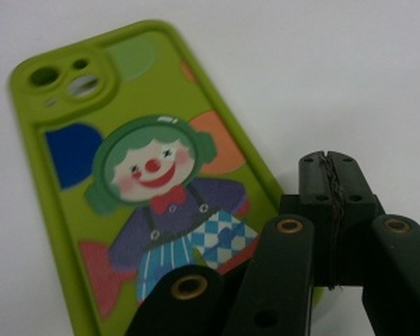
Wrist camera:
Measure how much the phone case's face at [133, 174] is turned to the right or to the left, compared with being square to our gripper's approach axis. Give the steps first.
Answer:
Normal (right, down, forward): (-0.21, -0.44, -0.87)
Fingers: (0.26, -0.30, 0.92)
Result: right by 3 deg
